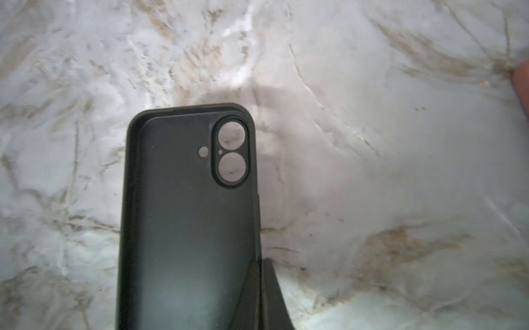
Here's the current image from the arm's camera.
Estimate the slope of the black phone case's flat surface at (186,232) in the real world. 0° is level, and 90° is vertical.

6°

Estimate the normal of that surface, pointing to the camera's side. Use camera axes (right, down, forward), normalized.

(-0.05, -0.13, -0.99)

